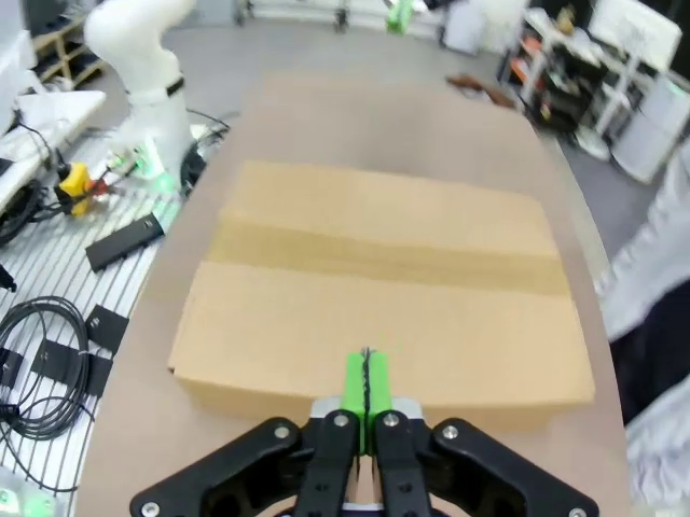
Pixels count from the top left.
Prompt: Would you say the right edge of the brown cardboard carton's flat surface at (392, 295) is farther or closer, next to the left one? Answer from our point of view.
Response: farther

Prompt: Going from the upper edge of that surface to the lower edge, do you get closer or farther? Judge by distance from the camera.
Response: closer

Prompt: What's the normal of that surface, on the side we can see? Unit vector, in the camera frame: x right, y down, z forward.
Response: [0.09, -0.63, -0.77]

